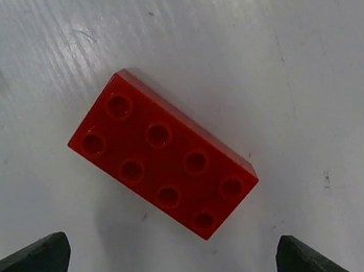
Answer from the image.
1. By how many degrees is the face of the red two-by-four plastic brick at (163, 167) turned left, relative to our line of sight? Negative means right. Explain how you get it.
Normal (right, down, forward): [0.05, 0.20, -0.98]
Result: 0
